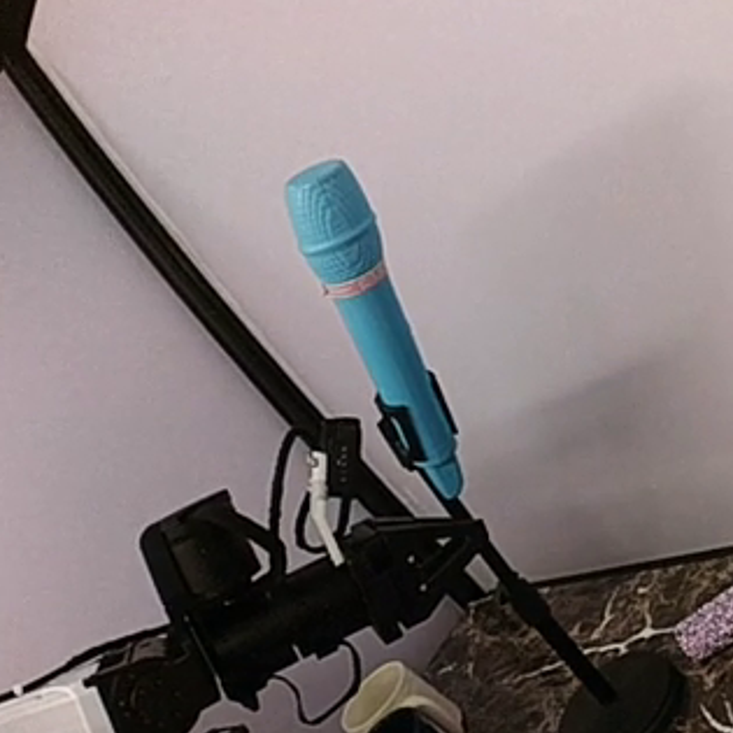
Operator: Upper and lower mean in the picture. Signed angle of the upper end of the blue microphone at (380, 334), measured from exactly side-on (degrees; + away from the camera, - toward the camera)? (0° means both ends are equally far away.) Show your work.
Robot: Ends: upper (315, 165); lower (452, 500)
Axis, lower to upper (right, down, forward): (-0.37, -0.80, -0.47)
Result: -28
